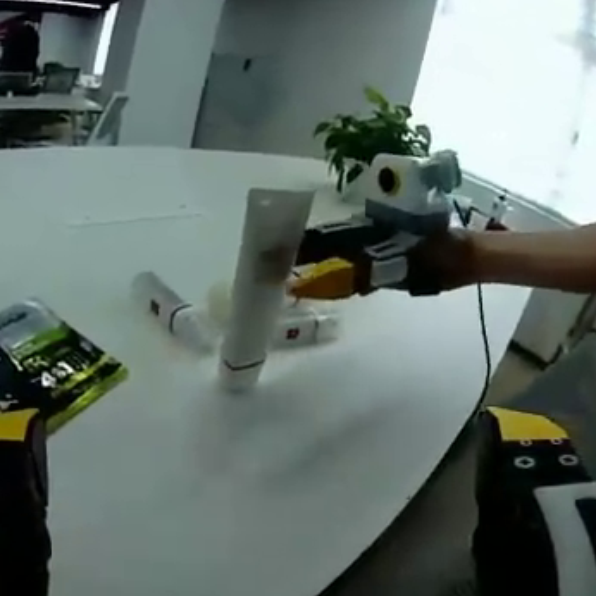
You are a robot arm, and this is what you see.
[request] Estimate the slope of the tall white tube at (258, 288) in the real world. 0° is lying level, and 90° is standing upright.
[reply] 88 degrees
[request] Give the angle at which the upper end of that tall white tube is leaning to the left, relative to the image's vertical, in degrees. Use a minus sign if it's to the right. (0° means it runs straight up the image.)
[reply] -13
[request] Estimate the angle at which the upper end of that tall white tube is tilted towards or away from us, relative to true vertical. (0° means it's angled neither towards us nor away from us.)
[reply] 0 degrees
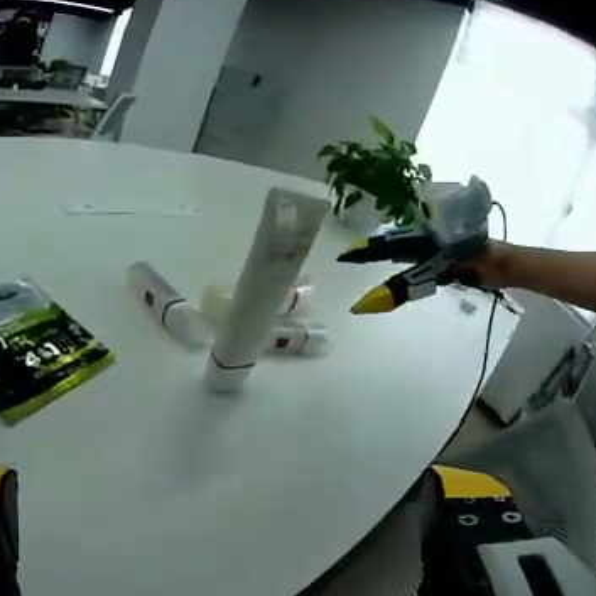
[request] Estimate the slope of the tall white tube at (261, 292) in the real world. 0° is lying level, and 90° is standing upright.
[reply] 88 degrees
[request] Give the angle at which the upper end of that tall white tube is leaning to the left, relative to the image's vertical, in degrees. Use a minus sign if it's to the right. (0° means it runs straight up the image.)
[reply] -23
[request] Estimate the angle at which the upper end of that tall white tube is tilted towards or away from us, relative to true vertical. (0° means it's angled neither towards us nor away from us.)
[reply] 2 degrees away
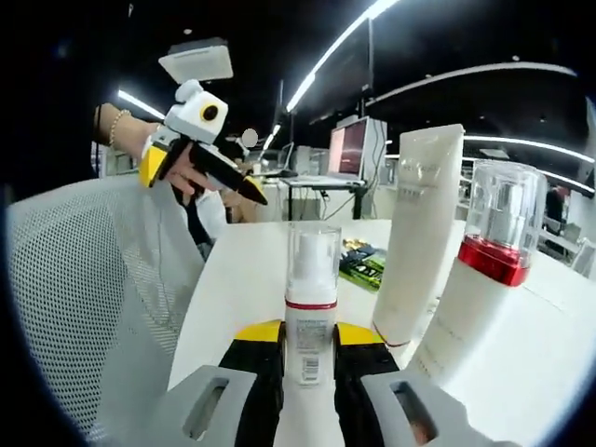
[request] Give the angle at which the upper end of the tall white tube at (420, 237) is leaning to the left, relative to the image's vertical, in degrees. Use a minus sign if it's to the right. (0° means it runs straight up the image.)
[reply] -12
